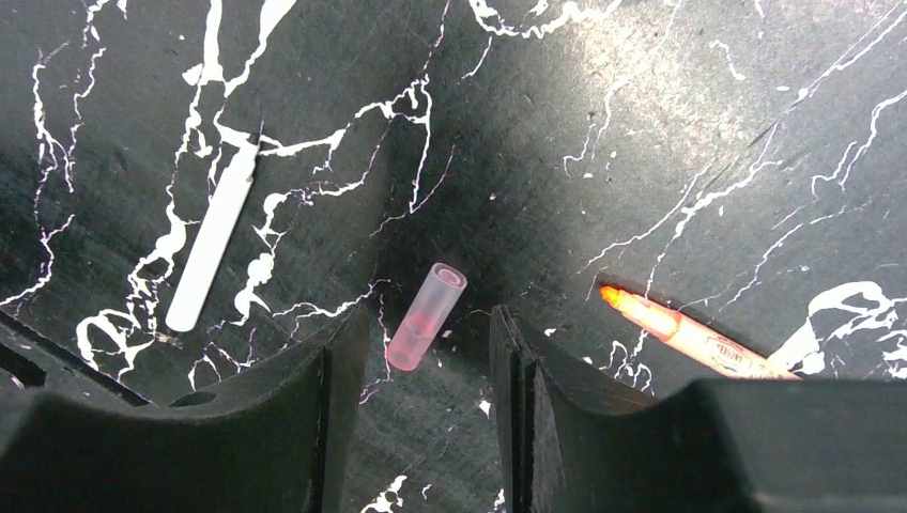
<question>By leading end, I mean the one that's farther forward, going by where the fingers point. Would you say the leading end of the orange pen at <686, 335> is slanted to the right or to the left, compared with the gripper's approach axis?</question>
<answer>to the left</answer>
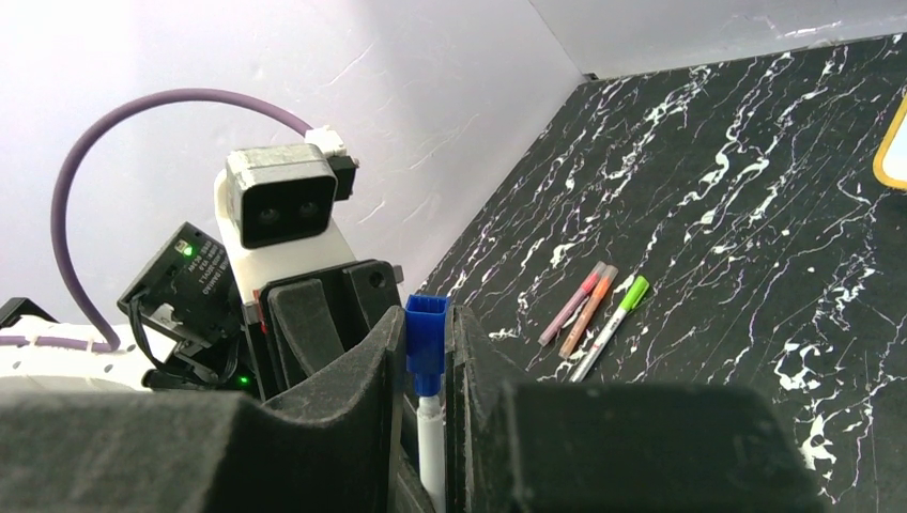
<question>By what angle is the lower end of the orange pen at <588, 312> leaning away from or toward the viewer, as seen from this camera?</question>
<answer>toward the viewer by 15°</answer>
